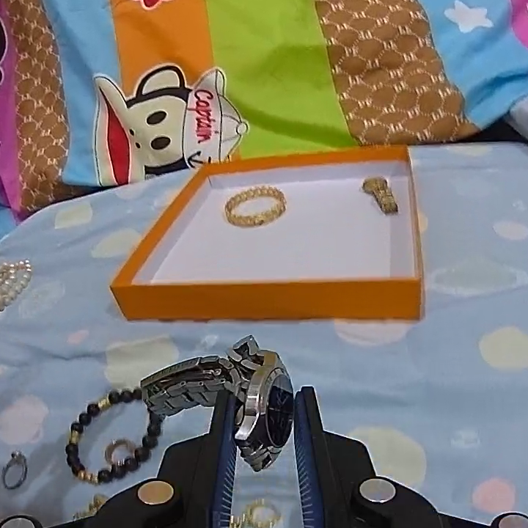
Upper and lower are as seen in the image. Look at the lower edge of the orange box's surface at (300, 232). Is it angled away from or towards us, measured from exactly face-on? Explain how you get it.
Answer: Normal (right, down, forward): [-0.21, -0.79, -0.58]
Result: Towards us
